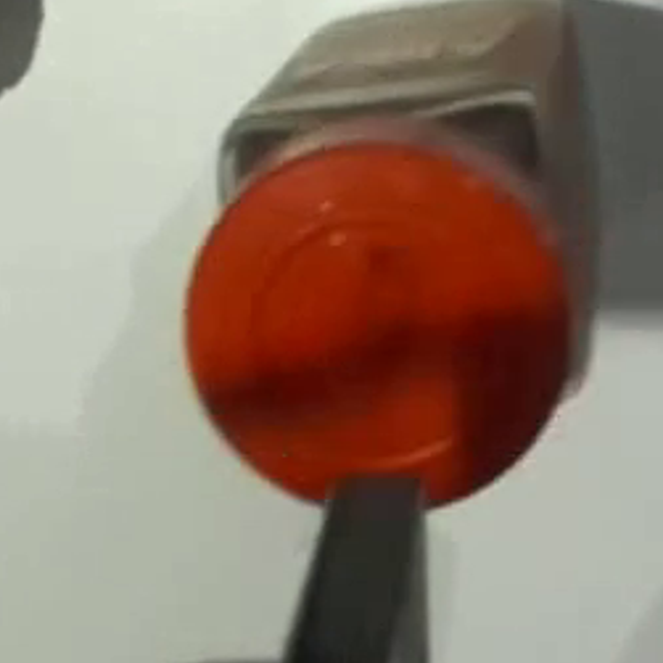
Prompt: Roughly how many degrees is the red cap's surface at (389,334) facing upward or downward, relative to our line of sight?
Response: 18 degrees down

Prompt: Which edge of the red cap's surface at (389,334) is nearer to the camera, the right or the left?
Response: right

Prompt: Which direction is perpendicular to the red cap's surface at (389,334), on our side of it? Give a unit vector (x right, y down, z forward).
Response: (-0.19, 0.30, -0.94)

